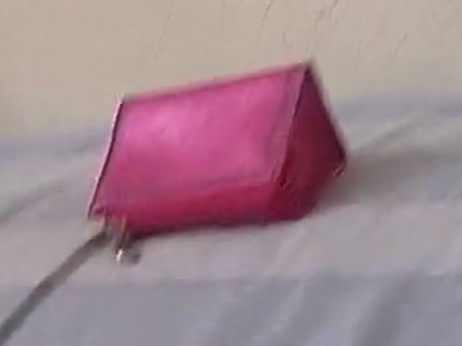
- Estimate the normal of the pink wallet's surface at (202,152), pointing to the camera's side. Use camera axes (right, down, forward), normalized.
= x=-0.48, y=-0.52, z=-0.70
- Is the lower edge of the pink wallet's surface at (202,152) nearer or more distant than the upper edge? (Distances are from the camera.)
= Nearer.
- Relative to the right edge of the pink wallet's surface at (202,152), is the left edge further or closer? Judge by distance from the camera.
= Further.
